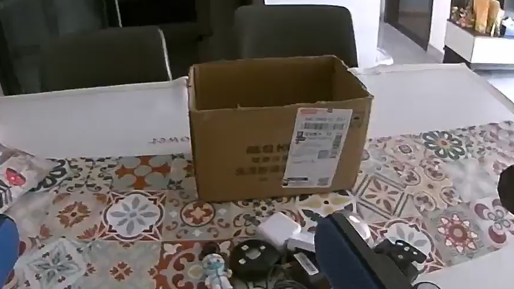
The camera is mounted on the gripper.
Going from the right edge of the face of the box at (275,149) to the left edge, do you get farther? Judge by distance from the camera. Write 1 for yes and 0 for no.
0
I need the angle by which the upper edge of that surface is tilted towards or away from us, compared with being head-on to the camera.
Towards us by 37°.
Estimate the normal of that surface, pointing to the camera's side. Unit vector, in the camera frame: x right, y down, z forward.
[0.11, 0.59, -0.80]
